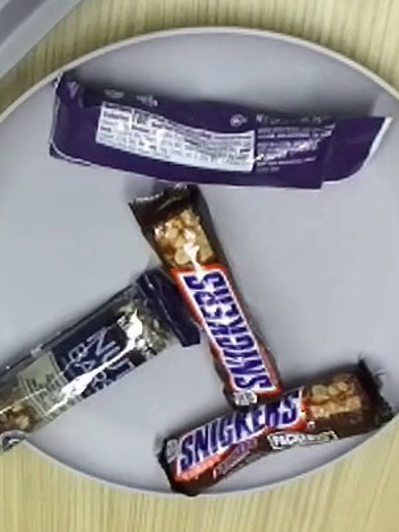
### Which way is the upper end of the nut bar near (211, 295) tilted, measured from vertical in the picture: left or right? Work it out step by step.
Ends: upper (157, 189); lower (264, 402)
Result: Left

